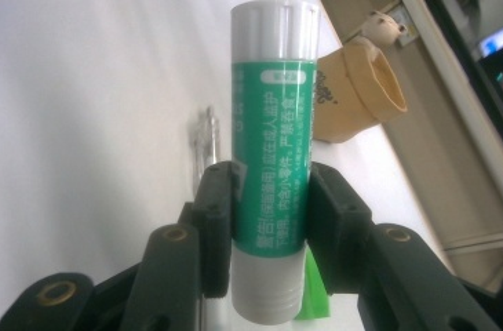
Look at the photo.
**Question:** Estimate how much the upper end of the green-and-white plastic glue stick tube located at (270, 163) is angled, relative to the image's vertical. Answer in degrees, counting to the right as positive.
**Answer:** 0

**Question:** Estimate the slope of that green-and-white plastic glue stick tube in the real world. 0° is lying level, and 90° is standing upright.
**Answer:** 30°

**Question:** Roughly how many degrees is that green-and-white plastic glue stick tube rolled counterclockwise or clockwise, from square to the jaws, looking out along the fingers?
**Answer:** Counterclockwise by 2°

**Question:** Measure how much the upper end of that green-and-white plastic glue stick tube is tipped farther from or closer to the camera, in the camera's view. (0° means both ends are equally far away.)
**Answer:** Closer to the camera by 18°

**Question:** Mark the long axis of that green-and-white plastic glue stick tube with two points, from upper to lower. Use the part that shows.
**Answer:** (270, 1) and (269, 323)

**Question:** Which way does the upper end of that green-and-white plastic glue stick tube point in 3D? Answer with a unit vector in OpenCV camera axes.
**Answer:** [-0.01, -0.97, -0.24]

